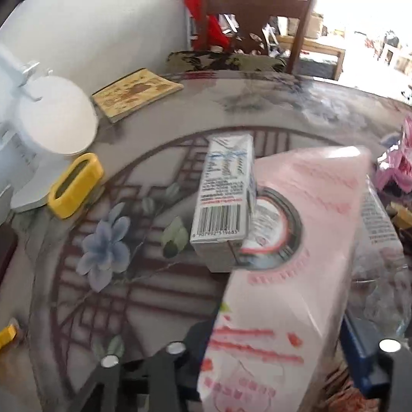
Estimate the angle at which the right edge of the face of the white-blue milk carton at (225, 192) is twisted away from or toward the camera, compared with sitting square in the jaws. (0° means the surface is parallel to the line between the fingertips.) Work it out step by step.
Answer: Normal (right, down, forward): x=-0.25, y=-0.58, z=-0.78
Line between the fingertips: x=0.95, y=-0.02, z=-0.31
Result: Away by 1°.
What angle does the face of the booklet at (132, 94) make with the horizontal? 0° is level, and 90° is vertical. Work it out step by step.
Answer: Normal (right, down, forward): x=-0.13, y=-0.62, z=-0.78
Up: x=-0.16, y=-0.62, z=-0.77
Result: 2°.
